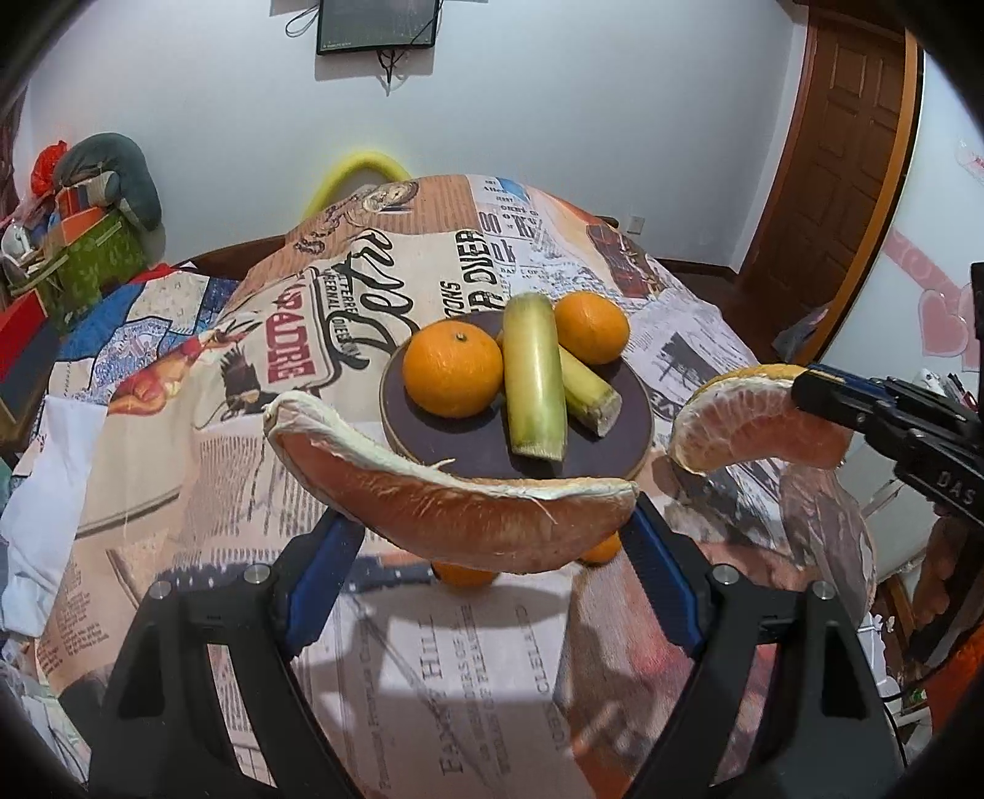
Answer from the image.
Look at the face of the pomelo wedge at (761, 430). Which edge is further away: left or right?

left

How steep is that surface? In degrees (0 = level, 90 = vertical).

85°

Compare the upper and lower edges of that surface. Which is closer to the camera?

upper

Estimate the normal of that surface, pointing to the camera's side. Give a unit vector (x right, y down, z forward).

[-0.62, 0.54, -0.56]

